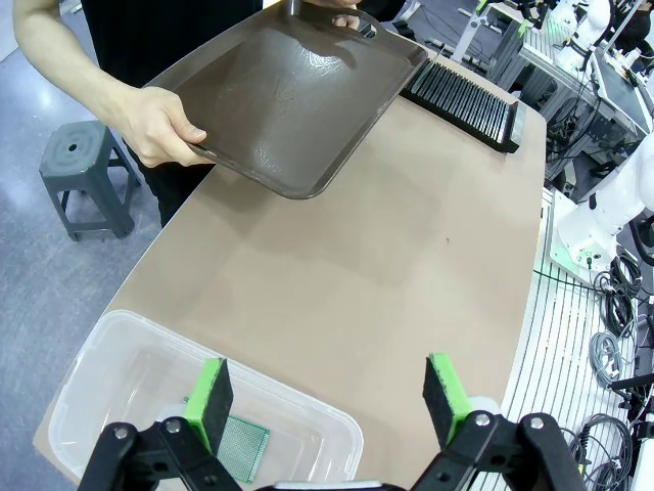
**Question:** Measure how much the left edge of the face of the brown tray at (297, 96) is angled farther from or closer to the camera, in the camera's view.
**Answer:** Closer by 4°

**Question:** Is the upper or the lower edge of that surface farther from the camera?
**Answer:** Upper

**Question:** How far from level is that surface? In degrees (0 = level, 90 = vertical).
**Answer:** 5°

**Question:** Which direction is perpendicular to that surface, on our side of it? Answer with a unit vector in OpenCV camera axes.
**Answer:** (0.11, -0.41, -0.90)

